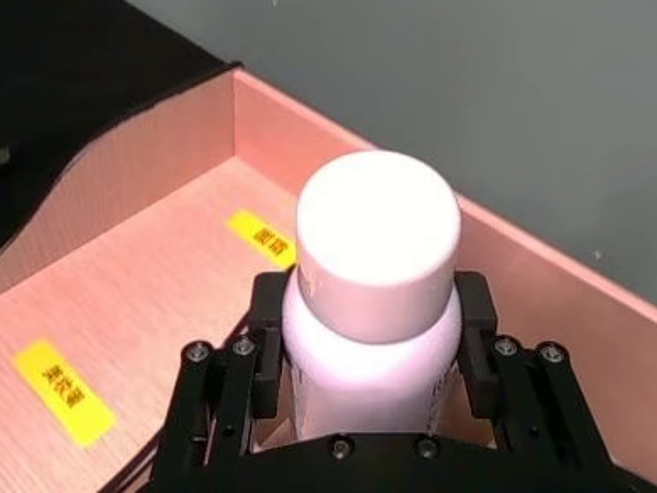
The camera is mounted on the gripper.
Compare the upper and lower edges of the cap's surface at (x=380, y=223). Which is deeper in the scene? the upper edge
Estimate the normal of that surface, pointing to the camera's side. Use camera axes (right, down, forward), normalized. (-0.02, -0.62, -0.78)
